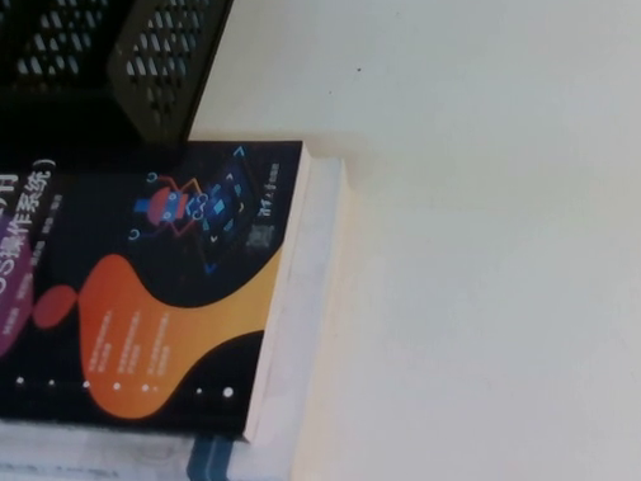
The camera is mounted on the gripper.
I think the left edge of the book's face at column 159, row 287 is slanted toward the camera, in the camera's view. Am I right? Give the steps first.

Normal (right, down, forward): (-0.19, -0.46, -0.87)
Result: Nope.

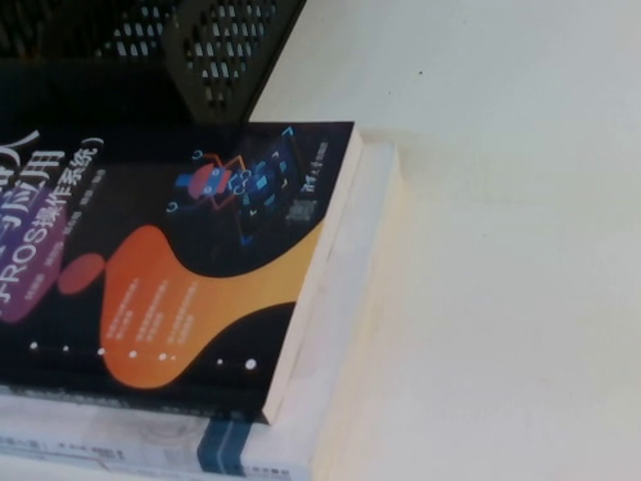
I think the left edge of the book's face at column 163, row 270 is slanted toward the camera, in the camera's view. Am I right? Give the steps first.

Normal (right, down, forward): (-0.24, -0.59, -0.77)
Result: Nope.

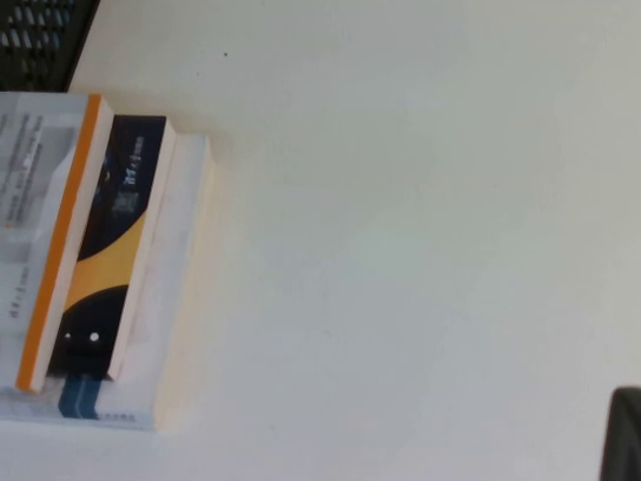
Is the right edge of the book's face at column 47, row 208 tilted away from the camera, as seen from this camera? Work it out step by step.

Normal (right, down, forward): (-0.08, -0.43, -0.90)
Result: Nope.

